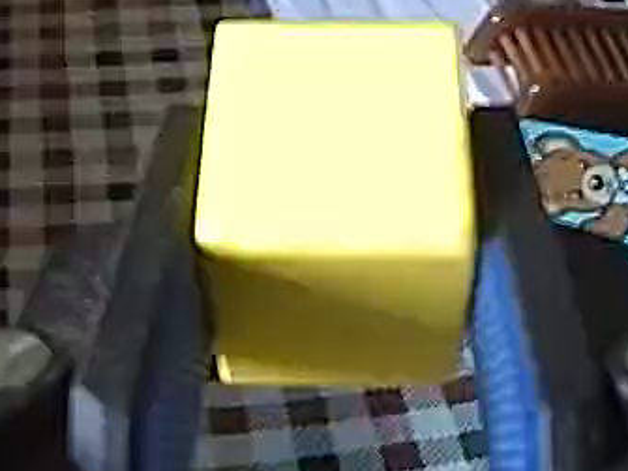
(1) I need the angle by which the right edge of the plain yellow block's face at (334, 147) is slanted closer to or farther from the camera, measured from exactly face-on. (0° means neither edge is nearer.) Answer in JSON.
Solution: {"direction": "none", "degrees": 0}
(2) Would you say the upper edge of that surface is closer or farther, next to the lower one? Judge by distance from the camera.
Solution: farther
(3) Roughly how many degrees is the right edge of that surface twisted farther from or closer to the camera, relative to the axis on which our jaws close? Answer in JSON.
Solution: {"direction": "none", "degrees": 0}
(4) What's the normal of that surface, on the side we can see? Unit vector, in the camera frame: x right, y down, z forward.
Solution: x=-0.01, y=-0.53, z=-0.85
